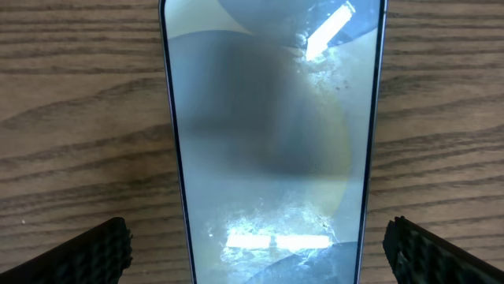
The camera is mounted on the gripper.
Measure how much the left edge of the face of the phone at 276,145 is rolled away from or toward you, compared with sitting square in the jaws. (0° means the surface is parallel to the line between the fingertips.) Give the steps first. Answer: Normal (right, down, forward): (-0.01, 0.26, -0.97)
Line between the fingertips: (1.00, 0.01, 0.00)
Result: away by 1 degree
